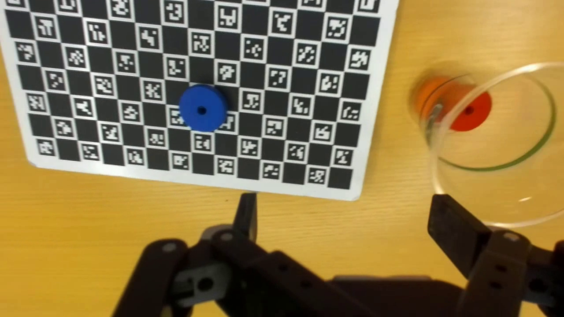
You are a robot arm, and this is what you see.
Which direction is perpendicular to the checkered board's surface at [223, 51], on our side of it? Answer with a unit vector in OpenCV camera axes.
[-0.06, 0.37, -0.93]
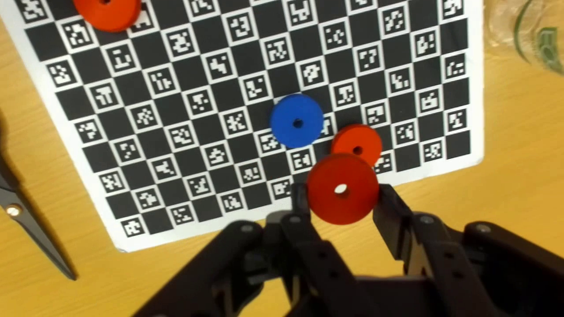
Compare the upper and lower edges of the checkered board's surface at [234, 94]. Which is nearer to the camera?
The upper edge
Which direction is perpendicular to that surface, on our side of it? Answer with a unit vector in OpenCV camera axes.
[0.07, 0.34, -0.94]
